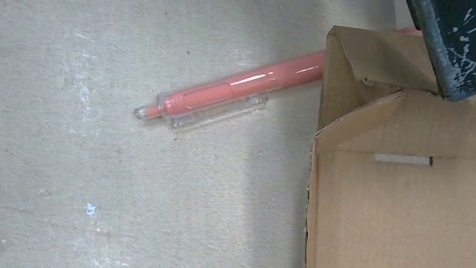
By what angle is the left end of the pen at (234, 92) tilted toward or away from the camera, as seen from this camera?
Toward the camera by 2°.
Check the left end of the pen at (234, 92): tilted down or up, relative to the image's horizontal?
Down.
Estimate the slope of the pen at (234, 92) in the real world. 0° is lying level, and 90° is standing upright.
2°.
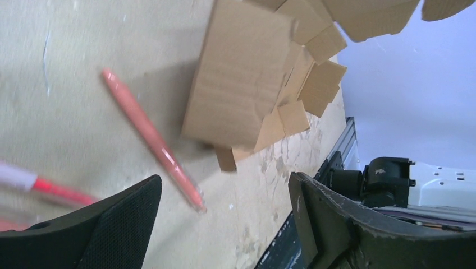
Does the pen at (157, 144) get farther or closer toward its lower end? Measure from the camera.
Farther.
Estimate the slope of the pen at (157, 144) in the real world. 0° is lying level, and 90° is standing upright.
0°.
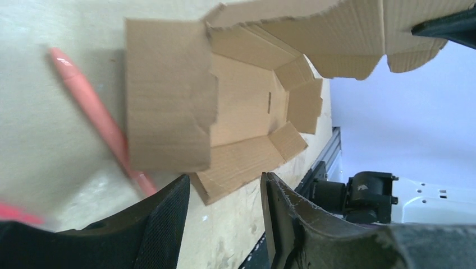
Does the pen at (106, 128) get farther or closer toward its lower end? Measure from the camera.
Farther.
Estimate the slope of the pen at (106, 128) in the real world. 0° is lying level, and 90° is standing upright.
1°.
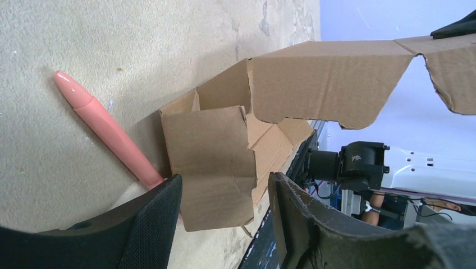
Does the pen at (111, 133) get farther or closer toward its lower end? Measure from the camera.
Farther.
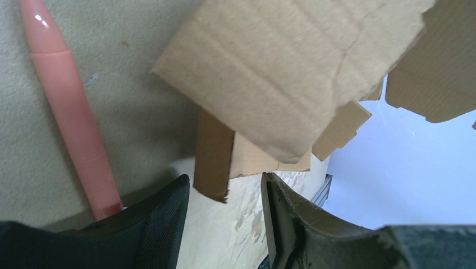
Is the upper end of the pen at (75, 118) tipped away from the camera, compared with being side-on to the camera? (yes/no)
No.
